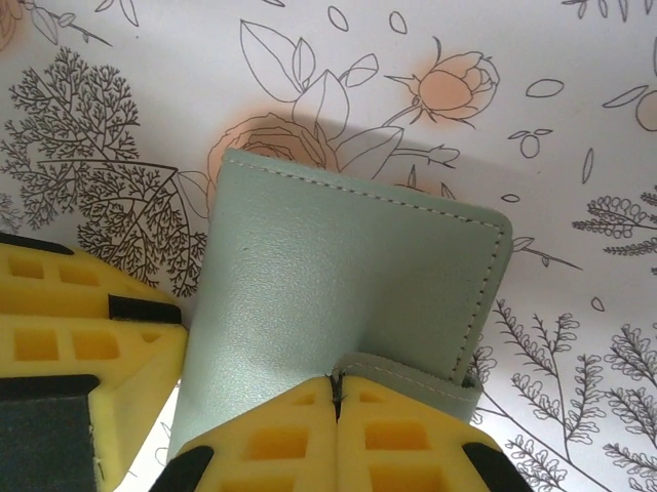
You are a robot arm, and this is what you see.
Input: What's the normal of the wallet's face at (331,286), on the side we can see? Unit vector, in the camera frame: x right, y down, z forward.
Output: [-0.23, 0.15, -0.96]
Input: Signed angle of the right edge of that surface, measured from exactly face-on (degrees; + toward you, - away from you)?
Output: 13
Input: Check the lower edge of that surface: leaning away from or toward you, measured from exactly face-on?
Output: Away.
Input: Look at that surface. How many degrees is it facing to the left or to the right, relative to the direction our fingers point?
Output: Left by 14 degrees.
